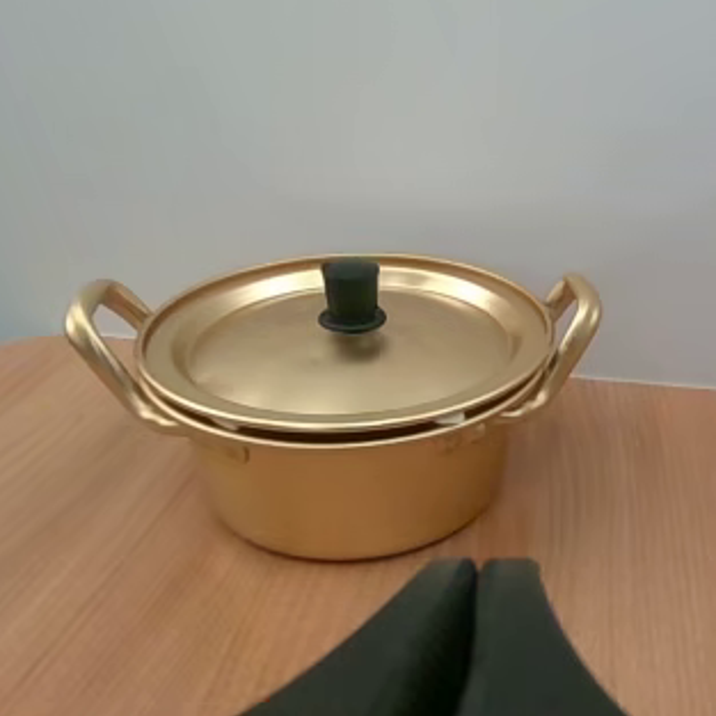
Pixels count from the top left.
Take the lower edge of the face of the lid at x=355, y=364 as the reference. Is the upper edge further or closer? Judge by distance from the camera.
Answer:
further
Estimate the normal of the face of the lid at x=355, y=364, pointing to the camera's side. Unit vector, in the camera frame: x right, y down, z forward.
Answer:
x=-0.06, y=-0.90, z=-0.44
